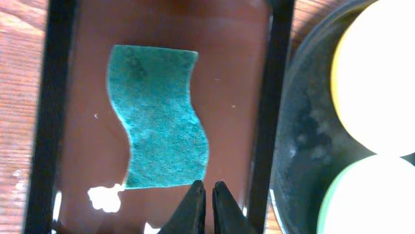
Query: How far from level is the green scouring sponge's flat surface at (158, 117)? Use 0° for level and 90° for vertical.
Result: 1°
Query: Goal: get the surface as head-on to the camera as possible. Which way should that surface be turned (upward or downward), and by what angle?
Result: turn it up by 3°
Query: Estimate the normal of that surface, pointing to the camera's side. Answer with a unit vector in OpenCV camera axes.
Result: (0.23, 0.05, -0.97)
